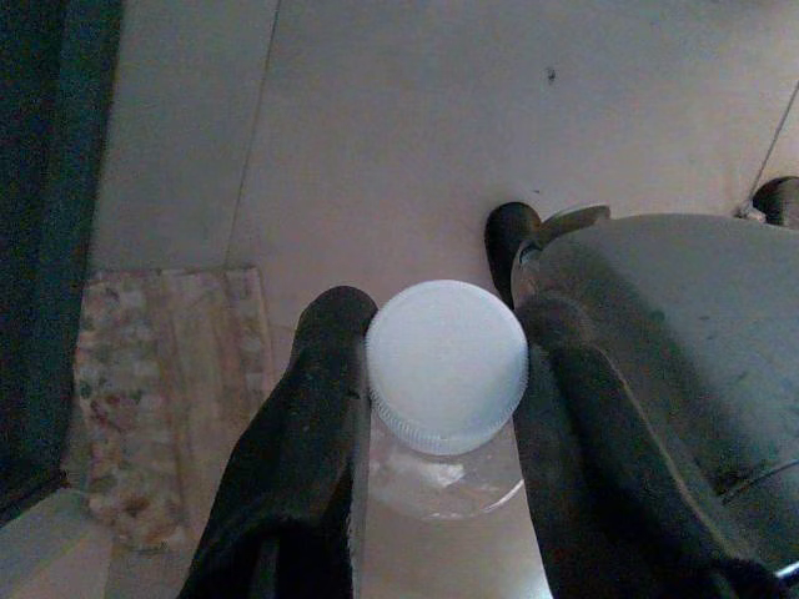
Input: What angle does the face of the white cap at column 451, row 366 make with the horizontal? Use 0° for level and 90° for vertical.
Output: 27°
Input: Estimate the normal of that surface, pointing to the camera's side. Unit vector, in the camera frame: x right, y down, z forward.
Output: (-0.02, -0.26, -0.96)
